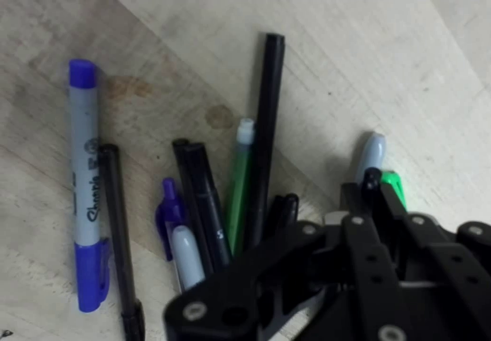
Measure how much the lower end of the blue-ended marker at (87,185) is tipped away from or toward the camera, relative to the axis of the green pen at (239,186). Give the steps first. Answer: Ends: lower (94,310); upper (79,59)
Axis, upper to lower (right, down, forward): [-0.14, 0.87, 0.46]
Other ends: lower (232,256); upper (246,118)
Other axis, upper to lower: [-0.09, 0.88, 0.47]
Result: 1° away
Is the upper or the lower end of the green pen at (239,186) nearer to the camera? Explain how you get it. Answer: Ends: upper (246,118); lower (232,256)
Axis, lower to upper (right, down, forward): [0.09, -0.88, -0.47]
Result: upper
